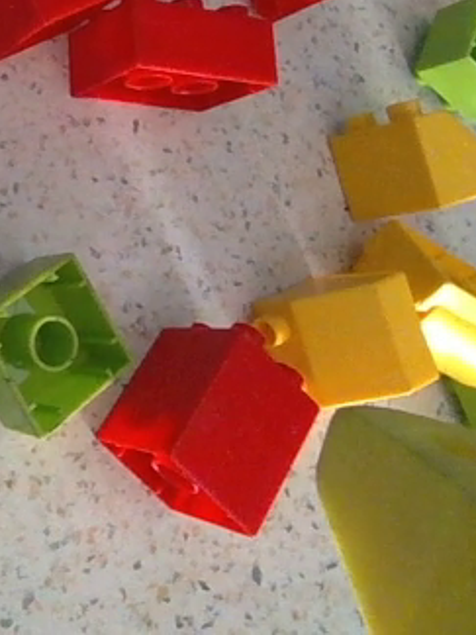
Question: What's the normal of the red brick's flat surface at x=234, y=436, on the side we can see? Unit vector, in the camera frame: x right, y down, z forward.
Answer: [0.65, -0.05, -0.75]

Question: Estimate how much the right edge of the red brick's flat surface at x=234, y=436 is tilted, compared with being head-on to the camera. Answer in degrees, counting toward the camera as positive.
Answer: -40

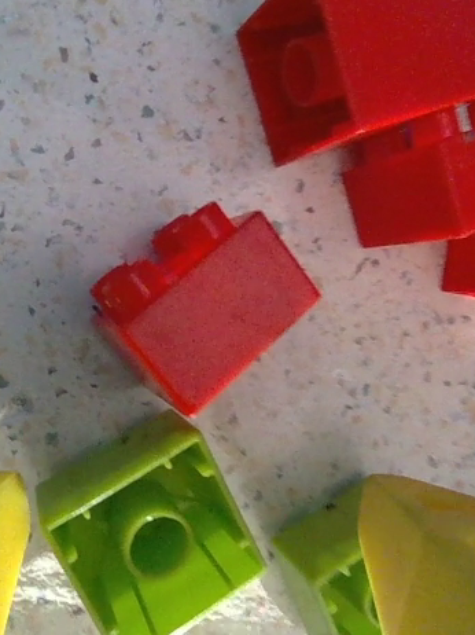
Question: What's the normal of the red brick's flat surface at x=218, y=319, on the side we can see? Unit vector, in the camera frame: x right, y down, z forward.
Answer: [0.38, 0.03, -0.92]

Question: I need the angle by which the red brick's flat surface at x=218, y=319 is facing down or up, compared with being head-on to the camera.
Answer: 2° down.

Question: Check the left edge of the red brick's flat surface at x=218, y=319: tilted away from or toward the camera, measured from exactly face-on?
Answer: Toward the camera.

